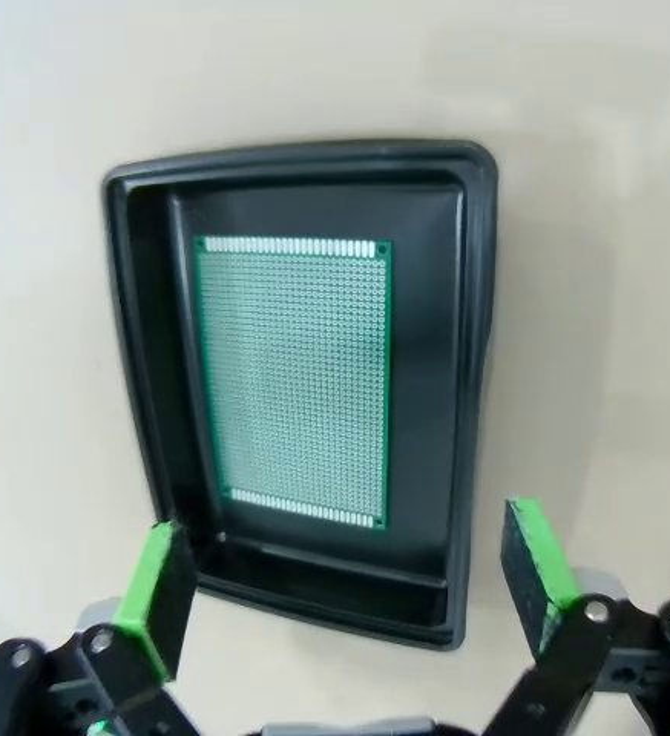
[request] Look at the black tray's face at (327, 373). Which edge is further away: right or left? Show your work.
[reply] Normal (right, down, forward): [-0.35, 0.33, -0.87]
Result: The left edge.
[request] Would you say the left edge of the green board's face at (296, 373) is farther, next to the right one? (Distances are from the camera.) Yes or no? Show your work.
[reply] Normal (right, down, forward): [-0.35, 0.33, -0.88]
Result: Yes.
